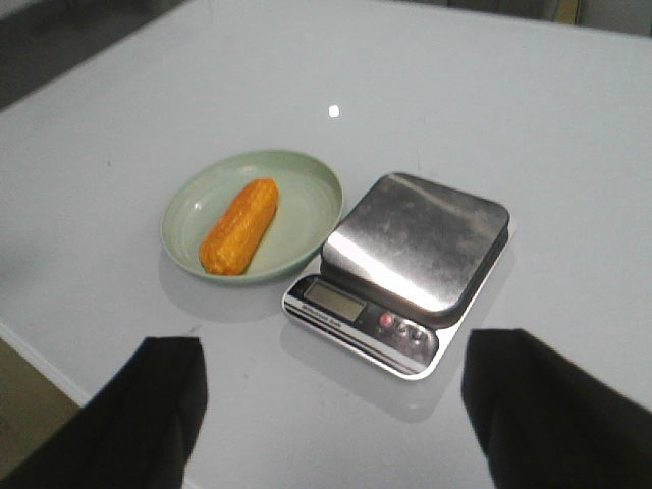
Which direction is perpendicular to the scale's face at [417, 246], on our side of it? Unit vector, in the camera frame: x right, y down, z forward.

(-0.12, -0.68, -0.73)

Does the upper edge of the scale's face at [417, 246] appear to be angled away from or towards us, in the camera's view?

Away

